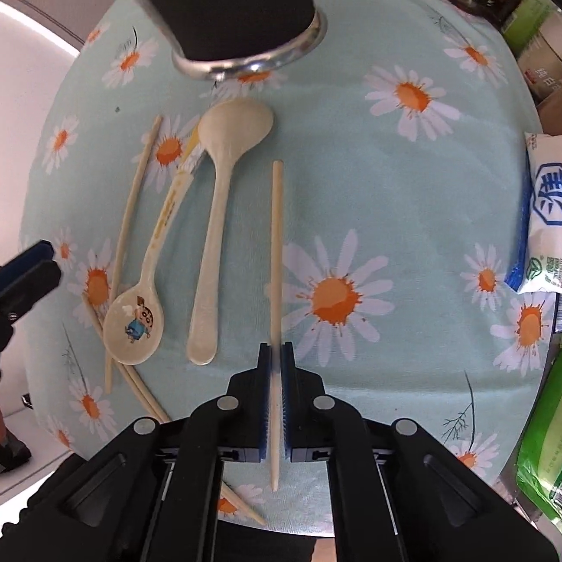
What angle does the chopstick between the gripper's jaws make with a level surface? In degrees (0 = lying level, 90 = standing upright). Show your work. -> Ends: upper (277, 160); lower (274, 491)
Axis, lower to upper (right, down, forward): x=0.01, y=-1.00, z=-0.04
Up: x=-0.15, y=0.04, z=-0.99
Result: 0°
